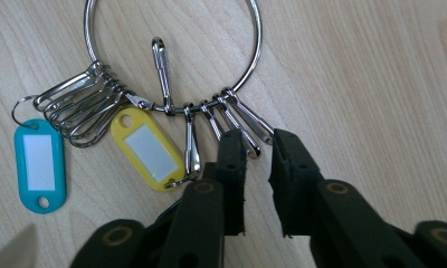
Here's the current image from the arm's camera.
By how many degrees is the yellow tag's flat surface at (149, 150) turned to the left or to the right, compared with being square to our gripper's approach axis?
6 deg right
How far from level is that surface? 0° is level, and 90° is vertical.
2 deg
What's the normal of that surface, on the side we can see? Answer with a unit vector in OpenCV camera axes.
x=0.05, y=0.02, z=-1.00
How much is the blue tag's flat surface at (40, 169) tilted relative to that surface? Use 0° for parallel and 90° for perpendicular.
3 deg
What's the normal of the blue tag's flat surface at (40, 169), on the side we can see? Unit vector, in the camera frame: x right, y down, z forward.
x=0.03, y=0.06, z=-1.00
